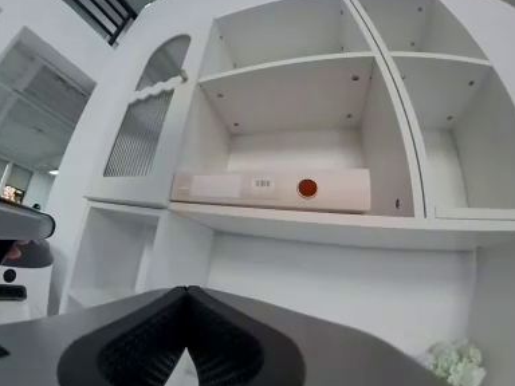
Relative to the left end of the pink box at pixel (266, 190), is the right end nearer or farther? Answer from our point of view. Nearer
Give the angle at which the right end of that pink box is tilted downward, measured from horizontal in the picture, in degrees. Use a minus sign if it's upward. 2
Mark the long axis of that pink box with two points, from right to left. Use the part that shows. (371, 194) and (171, 188)
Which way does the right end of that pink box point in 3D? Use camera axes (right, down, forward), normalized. (0.97, 0.03, -0.23)
